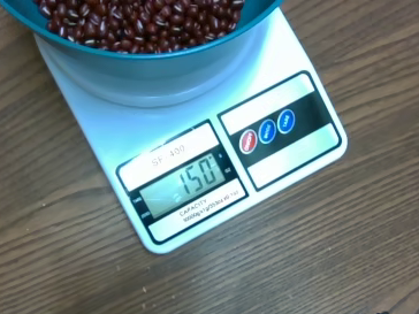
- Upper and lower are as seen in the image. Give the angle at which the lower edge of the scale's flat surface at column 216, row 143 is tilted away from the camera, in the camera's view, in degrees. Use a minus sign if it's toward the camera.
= -9
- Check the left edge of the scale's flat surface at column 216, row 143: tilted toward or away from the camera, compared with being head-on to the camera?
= toward
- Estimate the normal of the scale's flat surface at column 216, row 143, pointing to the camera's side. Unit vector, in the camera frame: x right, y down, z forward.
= [0.15, -0.13, -0.98]
